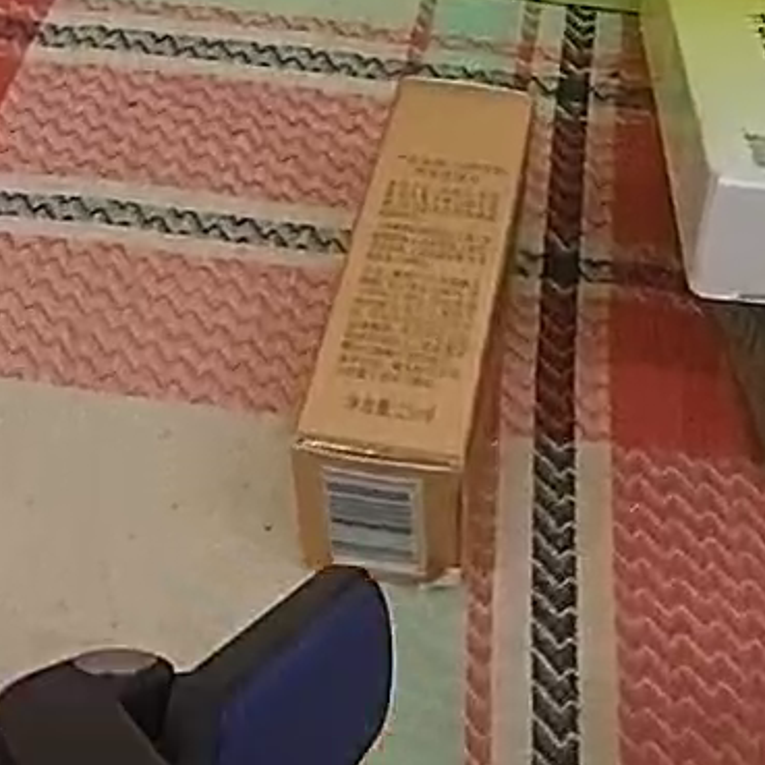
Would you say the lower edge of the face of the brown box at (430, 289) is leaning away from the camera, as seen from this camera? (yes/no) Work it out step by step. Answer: Normal (right, down, forward): [0.00, -0.65, -0.76]
Result: No
